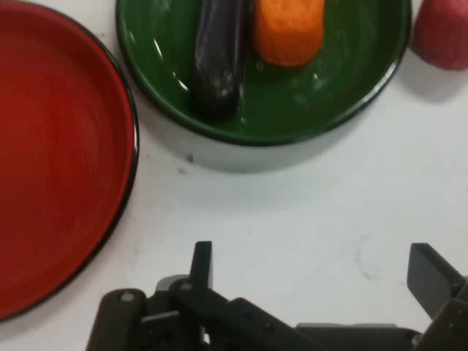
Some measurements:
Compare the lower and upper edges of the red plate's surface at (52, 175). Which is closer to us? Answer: Lower
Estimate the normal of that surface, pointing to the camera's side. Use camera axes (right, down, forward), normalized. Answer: [-0.04, -0.20, -0.98]
